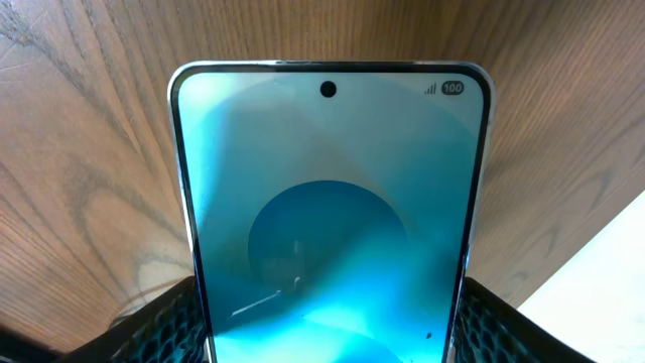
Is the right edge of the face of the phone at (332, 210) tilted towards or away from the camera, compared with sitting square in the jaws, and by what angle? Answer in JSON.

{"direction": "towards", "degrees": 3}

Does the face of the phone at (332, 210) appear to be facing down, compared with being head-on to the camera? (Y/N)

Y

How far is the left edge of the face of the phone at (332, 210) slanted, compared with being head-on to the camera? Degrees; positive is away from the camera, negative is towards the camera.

2

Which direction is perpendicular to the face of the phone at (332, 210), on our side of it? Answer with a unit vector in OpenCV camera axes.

(-0.06, 0.32, -0.95)

